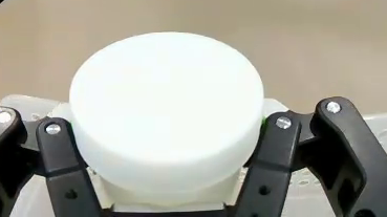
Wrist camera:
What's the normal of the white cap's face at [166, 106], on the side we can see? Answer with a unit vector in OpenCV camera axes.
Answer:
x=-0.01, y=-0.67, z=-0.75
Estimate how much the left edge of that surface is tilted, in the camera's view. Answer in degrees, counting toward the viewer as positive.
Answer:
-4
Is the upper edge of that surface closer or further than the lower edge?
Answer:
further
